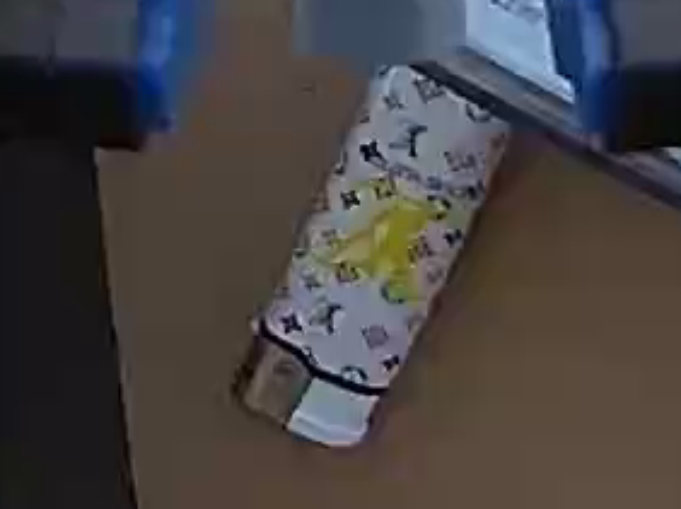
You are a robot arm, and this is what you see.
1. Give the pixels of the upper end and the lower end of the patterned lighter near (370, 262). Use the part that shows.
(451, 85) and (283, 435)
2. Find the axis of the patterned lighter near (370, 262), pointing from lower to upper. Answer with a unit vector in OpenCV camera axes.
[0.35, -0.83, -0.44]
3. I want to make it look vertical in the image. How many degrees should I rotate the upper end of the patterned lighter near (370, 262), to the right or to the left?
turn it 26 deg left
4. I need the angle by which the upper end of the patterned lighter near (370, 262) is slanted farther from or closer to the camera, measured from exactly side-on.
26 deg closer
